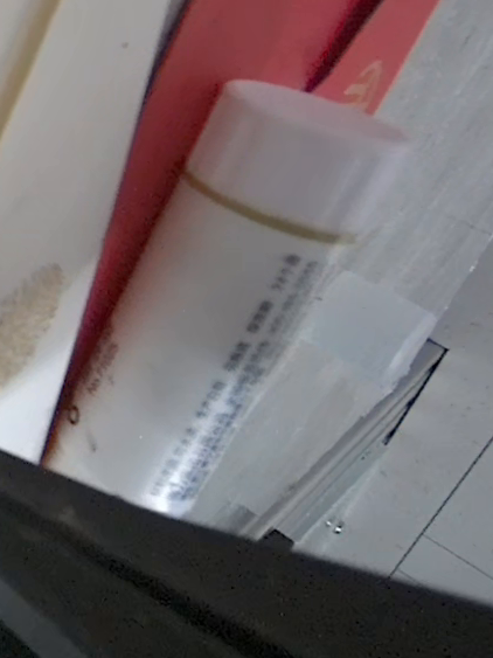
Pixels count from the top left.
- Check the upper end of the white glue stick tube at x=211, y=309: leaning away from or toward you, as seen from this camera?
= Toward.
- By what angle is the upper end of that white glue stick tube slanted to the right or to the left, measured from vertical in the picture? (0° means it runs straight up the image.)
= 29 degrees right.
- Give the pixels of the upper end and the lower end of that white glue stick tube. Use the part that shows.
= x=327, y=99 and x=103, y=503
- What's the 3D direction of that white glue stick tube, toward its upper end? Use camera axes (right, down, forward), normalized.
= [0.43, -0.79, -0.43]
